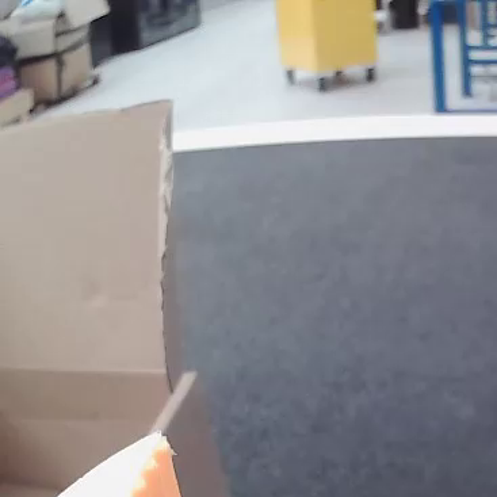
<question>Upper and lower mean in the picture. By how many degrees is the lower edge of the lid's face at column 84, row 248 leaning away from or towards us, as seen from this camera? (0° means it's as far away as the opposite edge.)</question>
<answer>19° away from us</answer>
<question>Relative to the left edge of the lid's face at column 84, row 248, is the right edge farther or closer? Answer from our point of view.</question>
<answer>Closer</answer>
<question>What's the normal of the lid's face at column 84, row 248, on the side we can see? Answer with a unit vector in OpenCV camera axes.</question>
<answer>x=-0.34, y=0.28, z=-0.90</answer>
